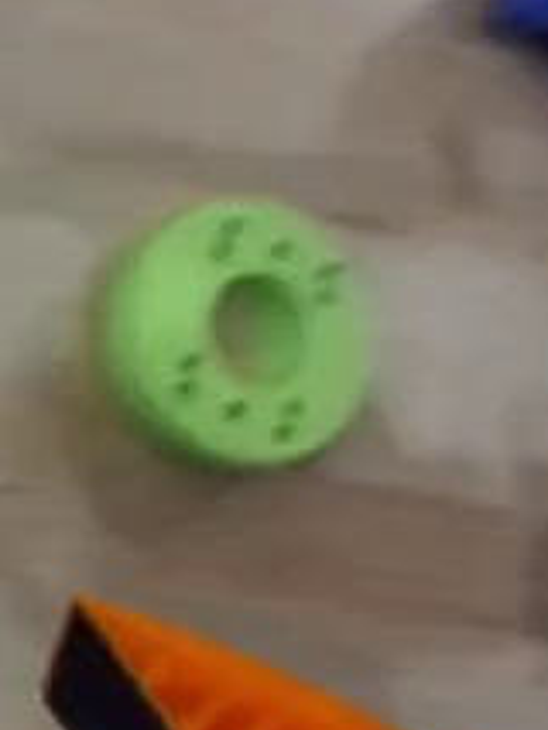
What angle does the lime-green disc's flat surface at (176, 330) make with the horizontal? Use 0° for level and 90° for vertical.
1 deg.

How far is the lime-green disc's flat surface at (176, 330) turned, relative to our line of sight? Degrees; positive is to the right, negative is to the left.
39

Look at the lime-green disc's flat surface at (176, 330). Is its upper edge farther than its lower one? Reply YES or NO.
YES

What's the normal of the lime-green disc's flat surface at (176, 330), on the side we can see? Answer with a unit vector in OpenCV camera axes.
[0.66, -0.18, -0.73]

